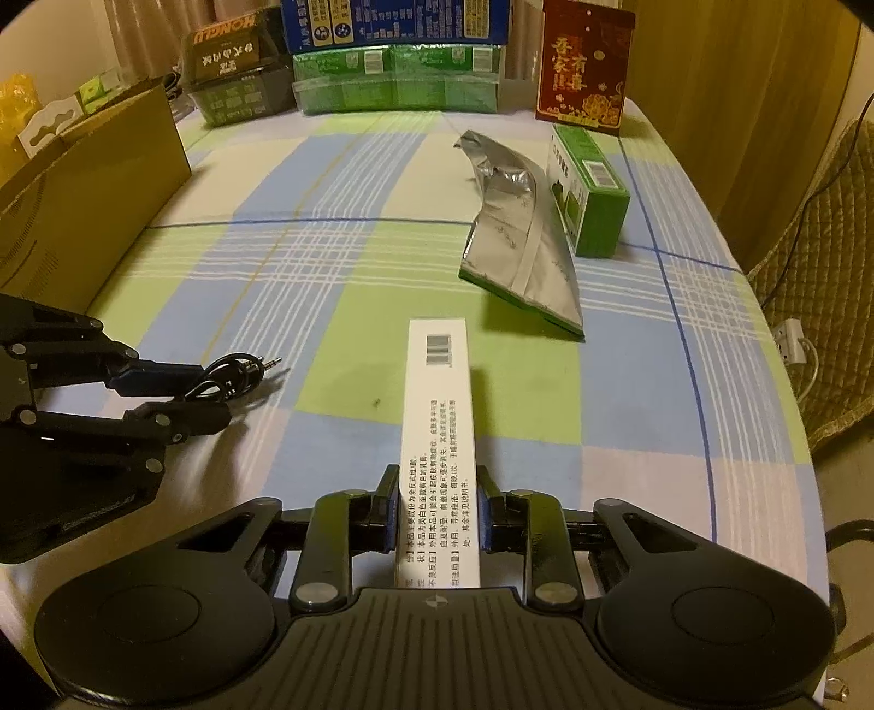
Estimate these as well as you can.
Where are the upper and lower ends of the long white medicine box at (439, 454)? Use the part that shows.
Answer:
(440, 318) and (438, 589)
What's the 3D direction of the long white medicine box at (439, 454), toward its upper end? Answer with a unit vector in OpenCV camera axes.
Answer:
(0.01, -0.71, 0.71)
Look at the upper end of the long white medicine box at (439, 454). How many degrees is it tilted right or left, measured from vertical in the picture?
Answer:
0 degrees
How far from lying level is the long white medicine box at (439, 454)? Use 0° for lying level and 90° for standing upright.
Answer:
8 degrees
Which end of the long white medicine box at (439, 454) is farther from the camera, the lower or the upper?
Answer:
Upper
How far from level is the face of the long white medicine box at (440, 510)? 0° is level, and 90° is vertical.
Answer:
11 degrees
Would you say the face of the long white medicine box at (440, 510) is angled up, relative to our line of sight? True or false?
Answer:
True
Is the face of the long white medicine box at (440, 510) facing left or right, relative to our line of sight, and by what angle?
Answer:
4 degrees left
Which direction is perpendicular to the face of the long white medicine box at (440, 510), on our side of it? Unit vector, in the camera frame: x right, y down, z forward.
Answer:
(-0.07, -0.73, -0.68)
